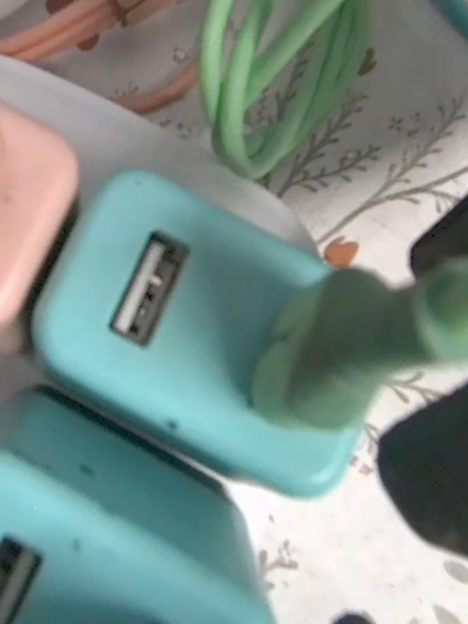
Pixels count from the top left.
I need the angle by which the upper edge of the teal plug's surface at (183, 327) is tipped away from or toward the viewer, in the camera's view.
4 degrees away from the viewer.
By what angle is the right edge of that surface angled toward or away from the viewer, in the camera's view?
9 degrees away from the viewer.
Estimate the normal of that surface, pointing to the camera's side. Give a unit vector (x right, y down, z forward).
[0.22, -0.09, -0.97]
